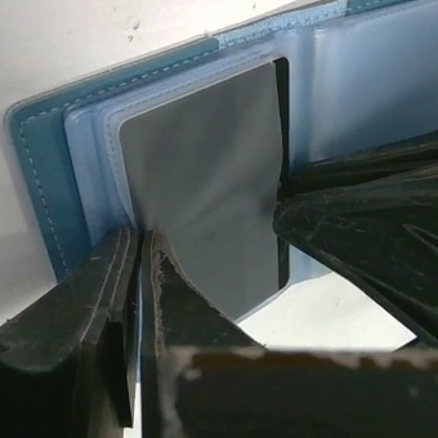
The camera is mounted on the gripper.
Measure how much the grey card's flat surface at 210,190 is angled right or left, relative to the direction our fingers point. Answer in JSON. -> {"direction": "right", "degrees": 36}
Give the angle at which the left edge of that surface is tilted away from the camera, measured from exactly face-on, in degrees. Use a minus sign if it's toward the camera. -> -41
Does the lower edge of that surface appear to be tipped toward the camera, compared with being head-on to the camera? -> no
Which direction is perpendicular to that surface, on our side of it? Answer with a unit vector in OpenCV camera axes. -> [0.61, 0.42, -0.67]
